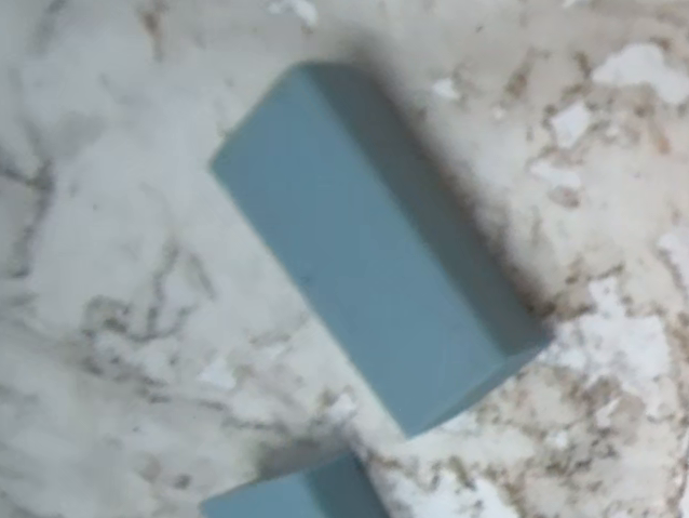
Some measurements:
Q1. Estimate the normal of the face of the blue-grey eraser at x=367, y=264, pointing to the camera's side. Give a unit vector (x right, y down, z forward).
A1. x=-0.74, y=0.20, z=-0.64

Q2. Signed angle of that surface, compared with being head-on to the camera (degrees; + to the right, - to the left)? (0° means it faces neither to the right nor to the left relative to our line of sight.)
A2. -48

